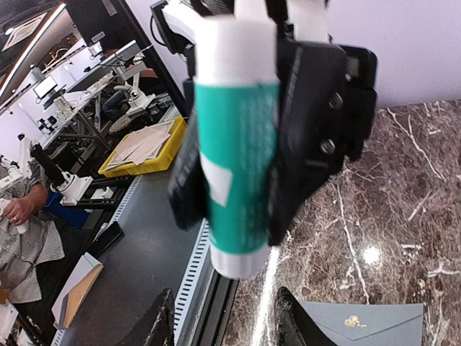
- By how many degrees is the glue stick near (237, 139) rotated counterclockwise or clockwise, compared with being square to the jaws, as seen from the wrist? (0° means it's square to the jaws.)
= 3 degrees counterclockwise
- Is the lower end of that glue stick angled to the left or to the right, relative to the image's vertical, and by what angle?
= 2 degrees to the right
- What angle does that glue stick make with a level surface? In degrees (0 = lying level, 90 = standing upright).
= 64 degrees
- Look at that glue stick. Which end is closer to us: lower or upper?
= the upper end
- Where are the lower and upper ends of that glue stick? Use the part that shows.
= (240, 277) and (230, 0)
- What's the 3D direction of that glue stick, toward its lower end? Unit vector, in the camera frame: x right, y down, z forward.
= (0.04, 0.89, 0.45)
